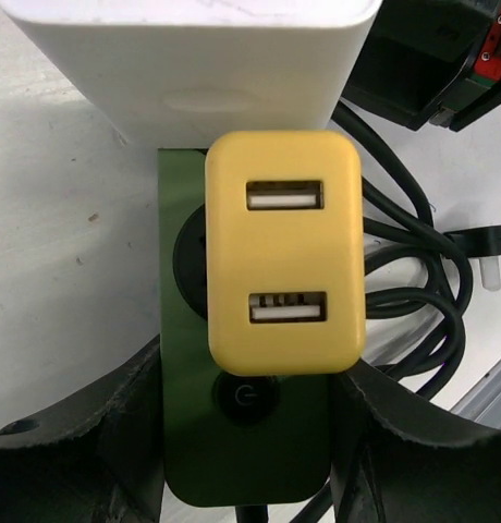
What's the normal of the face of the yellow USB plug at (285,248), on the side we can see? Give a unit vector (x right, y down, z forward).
[-0.02, -0.01, -1.00]
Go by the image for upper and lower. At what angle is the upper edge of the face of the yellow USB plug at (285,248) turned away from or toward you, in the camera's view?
3° away
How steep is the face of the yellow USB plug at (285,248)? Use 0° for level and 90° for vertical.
32°
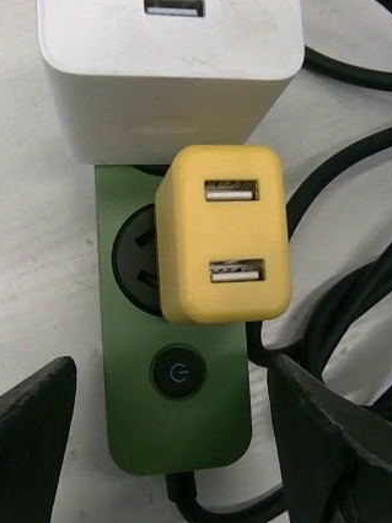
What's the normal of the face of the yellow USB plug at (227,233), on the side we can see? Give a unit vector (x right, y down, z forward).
[0.16, -0.13, -0.98]
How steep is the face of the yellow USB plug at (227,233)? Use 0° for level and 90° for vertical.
1°
